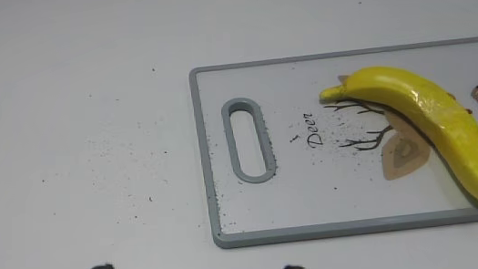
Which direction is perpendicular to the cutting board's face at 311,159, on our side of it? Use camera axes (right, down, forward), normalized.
x=0.03, y=-0.68, z=-0.73

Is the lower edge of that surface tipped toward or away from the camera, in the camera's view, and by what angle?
40° toward

